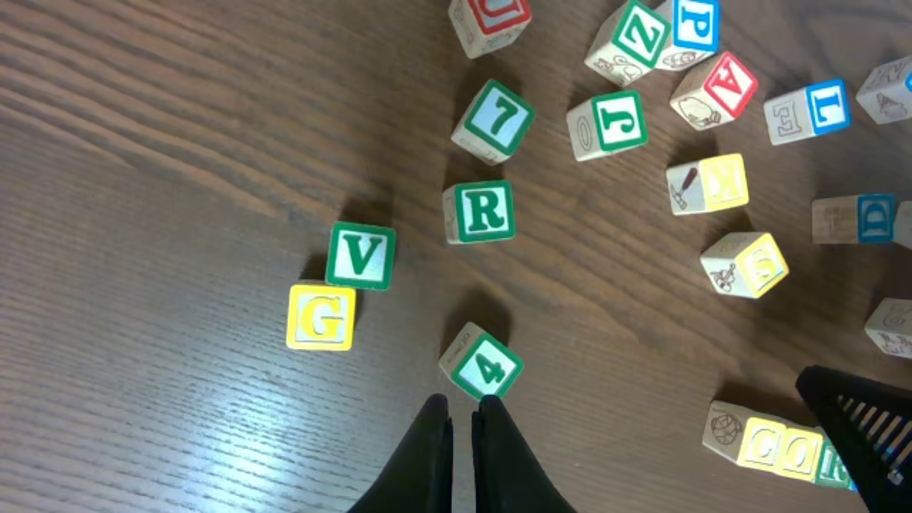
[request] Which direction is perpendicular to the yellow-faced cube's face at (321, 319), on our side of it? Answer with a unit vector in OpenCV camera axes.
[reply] (0.22, 0.04, -0.97)
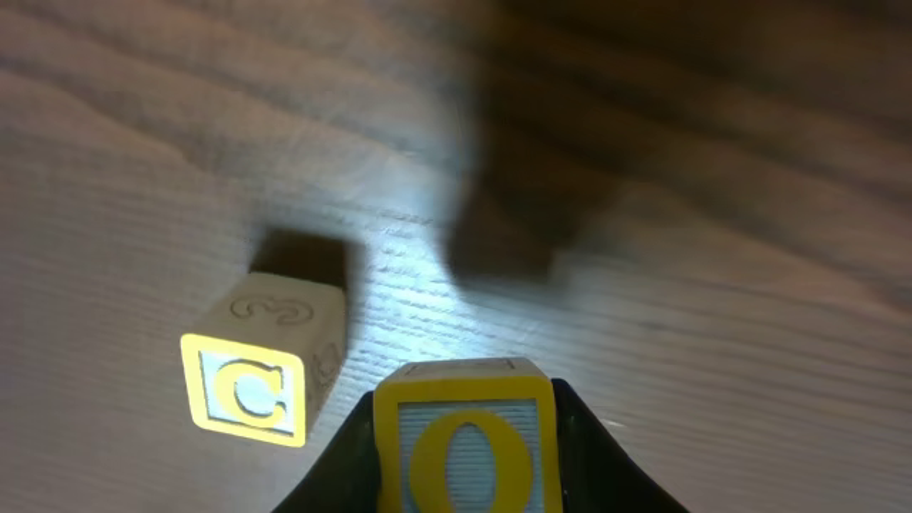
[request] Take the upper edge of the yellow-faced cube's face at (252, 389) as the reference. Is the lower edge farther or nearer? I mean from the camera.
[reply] farther
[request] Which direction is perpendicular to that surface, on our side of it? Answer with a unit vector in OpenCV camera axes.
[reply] (-0.10, 0.44, -0.89)
